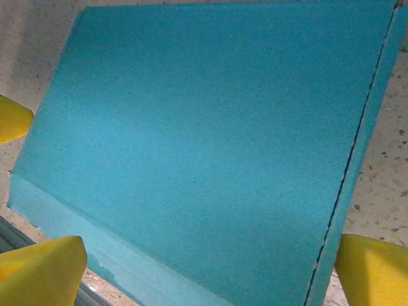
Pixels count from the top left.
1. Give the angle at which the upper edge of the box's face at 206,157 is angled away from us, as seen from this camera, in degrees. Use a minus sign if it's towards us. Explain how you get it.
Normal (right, down, forward): (-0.41, -0.27, -0.87)
Result: 16
